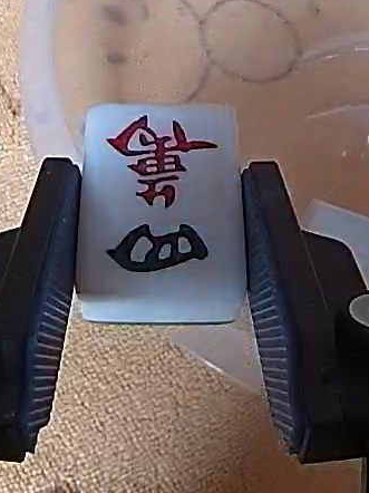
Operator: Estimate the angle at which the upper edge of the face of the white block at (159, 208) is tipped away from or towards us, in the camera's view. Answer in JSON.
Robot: {"direction": "away", "degrees": 24}
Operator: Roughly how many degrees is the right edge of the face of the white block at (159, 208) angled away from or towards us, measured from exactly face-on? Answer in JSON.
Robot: {"direction": "away", "degrees": 1}
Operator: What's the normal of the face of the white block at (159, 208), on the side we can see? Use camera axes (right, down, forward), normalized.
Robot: [0.05, -0.36, -0.93]
